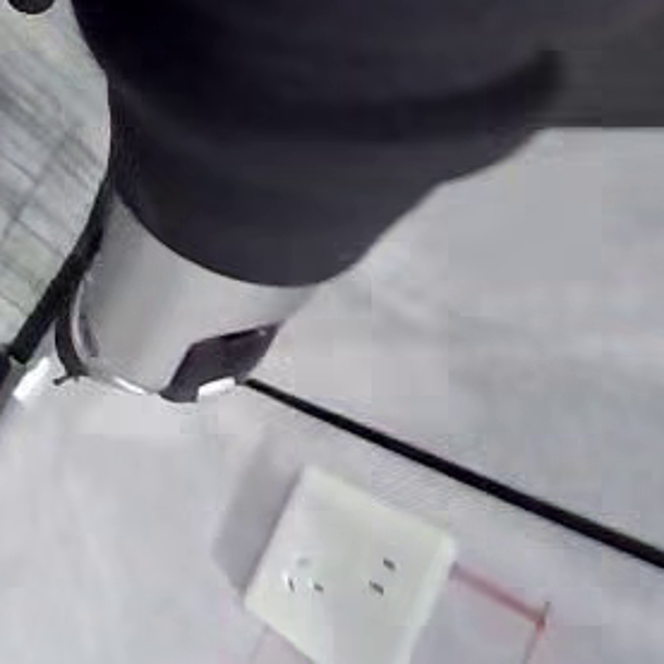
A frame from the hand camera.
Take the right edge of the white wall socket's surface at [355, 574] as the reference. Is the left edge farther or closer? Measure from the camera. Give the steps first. Normal (right, down, forward): (-0.48, -0.44, -0.76)
Result: Farther.
